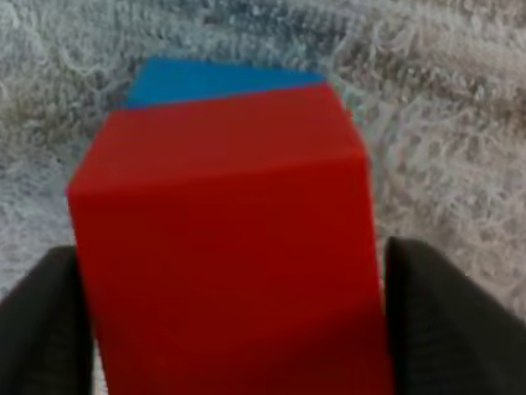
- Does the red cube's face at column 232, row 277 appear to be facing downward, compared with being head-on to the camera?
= Yes.
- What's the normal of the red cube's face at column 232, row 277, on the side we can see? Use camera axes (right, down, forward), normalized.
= x=0.14, y=0.33, z=-0.93
